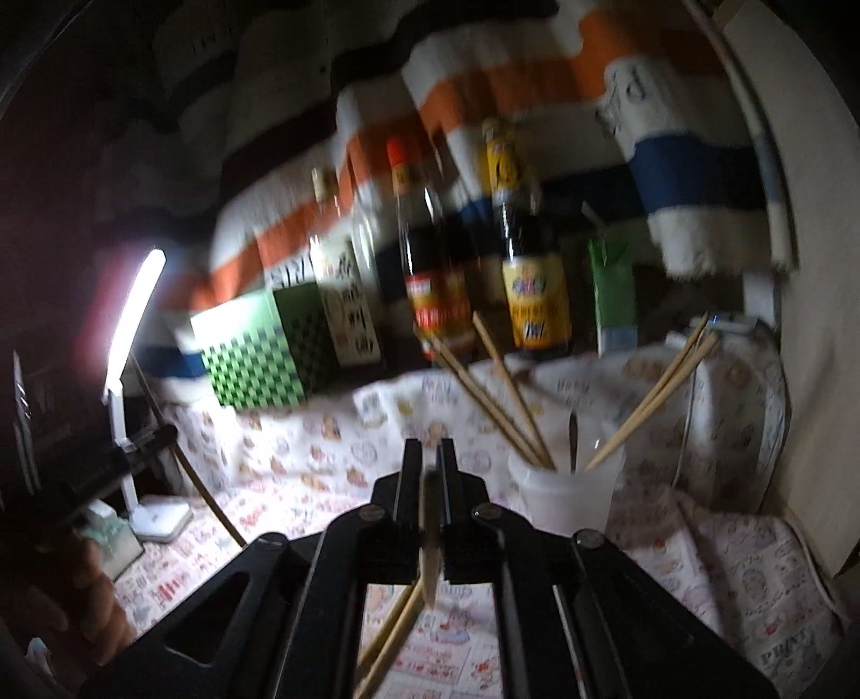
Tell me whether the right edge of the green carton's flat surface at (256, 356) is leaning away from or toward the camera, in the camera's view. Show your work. Normal (right, down, forward): x=-0.24, y=0.31, z=-0.92
Result: toward
